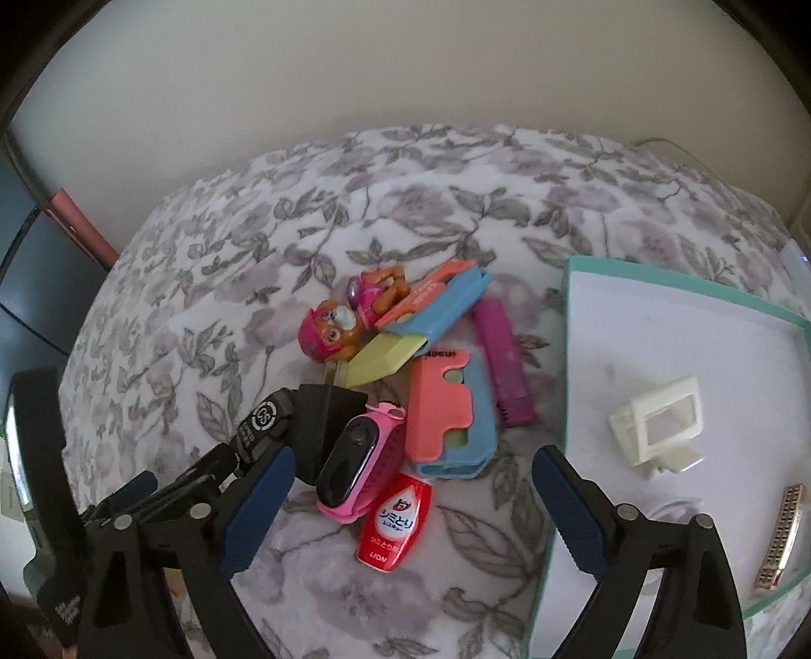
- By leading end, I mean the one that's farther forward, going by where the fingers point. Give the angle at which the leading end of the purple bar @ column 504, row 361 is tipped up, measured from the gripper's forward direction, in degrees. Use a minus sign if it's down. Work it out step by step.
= Ends: upper column 484, row 297; lower column 522, row 426
Axis, lower to upper (right, down, forward): (-0.13, -0.83, 0.54)
Fingers: (0.01, -0.17, 0.99)
Result: 47
